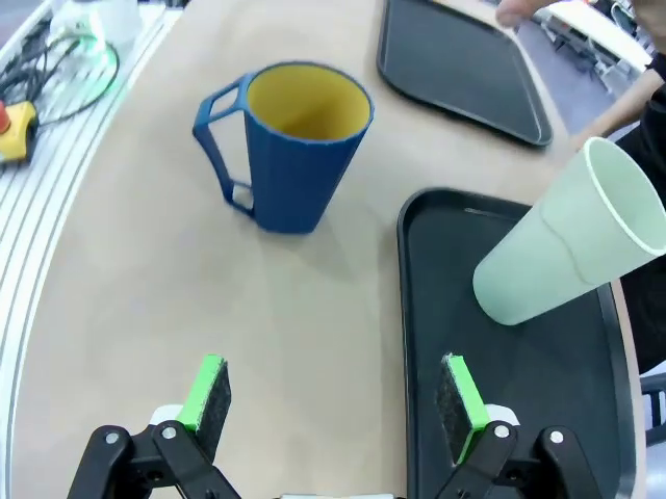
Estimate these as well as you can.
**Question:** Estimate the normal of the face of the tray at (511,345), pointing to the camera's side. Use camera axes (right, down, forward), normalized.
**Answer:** [0.22, -0.46, -0.86]

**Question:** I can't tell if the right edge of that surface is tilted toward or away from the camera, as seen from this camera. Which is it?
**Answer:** Away

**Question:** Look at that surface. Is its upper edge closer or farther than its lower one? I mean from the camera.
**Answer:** Farther

